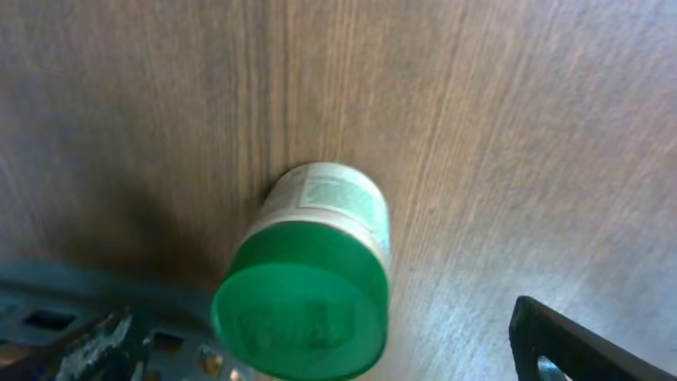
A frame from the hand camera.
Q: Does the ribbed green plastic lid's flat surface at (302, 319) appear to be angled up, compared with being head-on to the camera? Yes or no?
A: no
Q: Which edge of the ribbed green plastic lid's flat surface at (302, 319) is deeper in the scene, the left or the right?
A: the left edge
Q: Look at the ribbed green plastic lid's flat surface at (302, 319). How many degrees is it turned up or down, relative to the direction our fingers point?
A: 3 degrees down
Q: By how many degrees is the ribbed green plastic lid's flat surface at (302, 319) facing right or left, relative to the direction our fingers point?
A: 6 degrees left
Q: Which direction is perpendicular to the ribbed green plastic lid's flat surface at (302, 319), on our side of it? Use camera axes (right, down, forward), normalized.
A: (-0.10, 0.47, -0.88)
